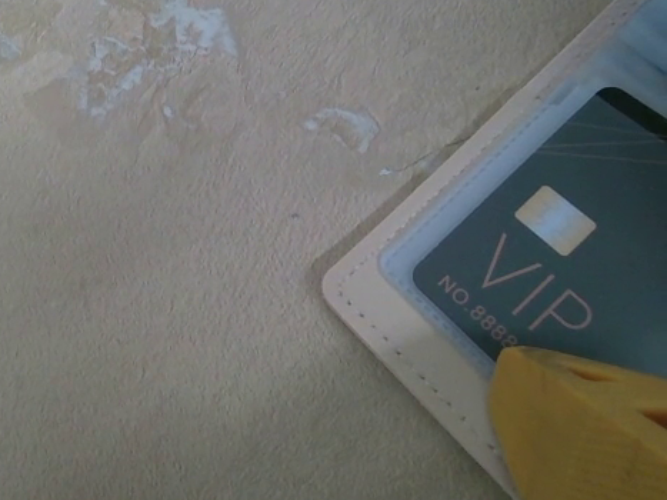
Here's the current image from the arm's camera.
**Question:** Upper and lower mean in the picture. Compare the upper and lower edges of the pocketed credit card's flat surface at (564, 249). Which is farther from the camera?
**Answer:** the upper edge

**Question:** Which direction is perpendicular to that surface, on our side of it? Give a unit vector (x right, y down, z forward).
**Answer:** x=-0.09, y=-0.18, z=-0.98

